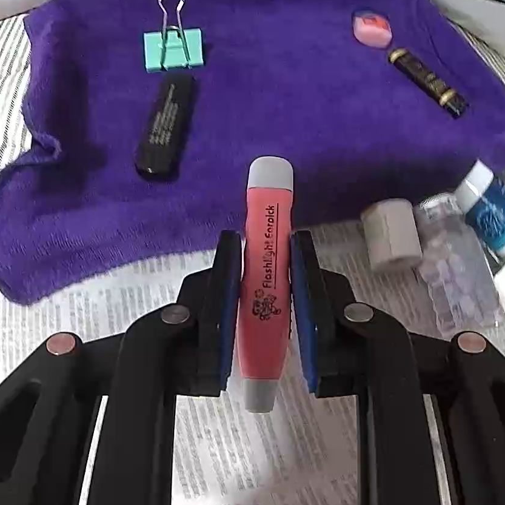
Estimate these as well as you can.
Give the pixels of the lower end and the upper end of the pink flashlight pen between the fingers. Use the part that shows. <260, 412> and <271, 156>
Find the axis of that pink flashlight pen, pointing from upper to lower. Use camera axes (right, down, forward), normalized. (-0.06, 0.97, -0.23)
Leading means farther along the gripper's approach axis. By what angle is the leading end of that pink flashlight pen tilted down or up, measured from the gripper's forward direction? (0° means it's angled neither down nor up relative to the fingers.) up by 45°
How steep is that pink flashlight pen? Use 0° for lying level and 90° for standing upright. 8°
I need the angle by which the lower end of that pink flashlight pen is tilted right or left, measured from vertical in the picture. left by 3°
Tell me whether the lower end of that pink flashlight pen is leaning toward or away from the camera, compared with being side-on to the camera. toward the camera
